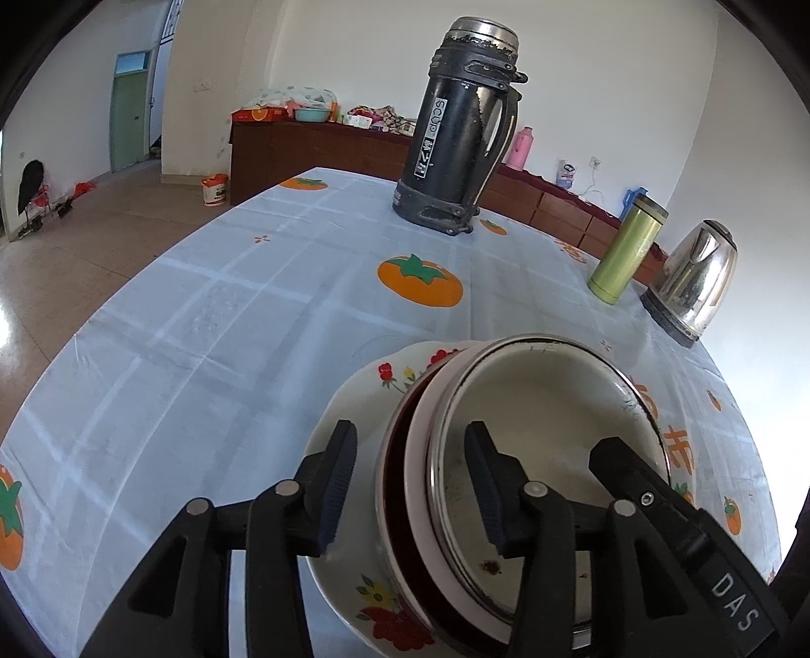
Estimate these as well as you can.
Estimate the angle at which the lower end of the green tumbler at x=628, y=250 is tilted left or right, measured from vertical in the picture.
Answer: left by 29°
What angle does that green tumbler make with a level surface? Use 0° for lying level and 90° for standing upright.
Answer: 88°
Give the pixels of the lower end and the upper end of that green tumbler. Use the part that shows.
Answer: x=599, y=298 and x=653, y=200
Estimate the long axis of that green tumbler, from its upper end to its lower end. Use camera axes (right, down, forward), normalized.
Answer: [-0.25, 0.76, 0.61]
